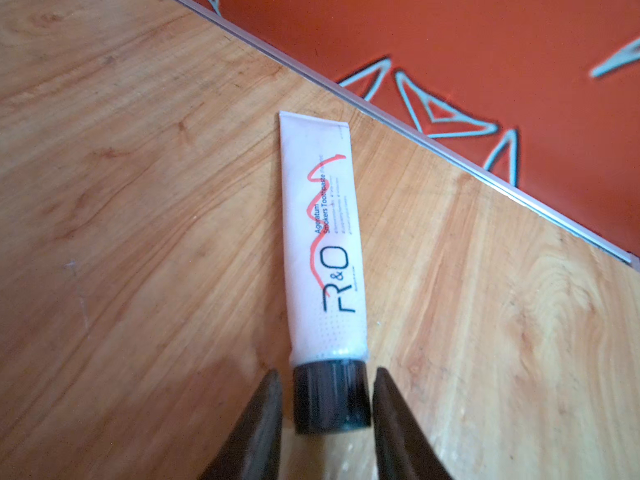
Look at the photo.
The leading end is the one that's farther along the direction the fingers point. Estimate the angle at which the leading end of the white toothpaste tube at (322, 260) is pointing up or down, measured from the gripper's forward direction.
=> 26° up
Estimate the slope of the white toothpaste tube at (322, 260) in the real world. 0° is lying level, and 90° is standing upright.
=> 6°
